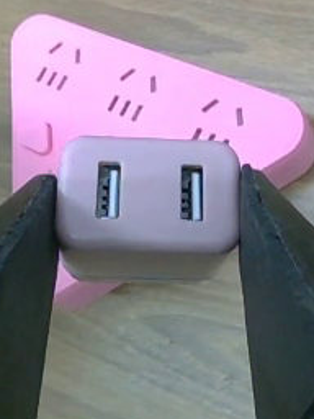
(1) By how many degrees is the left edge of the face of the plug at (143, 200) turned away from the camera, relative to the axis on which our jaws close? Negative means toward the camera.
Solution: -4
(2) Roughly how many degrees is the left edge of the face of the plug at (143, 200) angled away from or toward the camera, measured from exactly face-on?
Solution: 0°
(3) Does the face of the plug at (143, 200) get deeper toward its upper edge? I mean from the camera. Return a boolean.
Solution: True
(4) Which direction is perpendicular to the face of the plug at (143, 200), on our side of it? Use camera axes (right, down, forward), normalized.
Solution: (0.03, -0.16, -0.99)
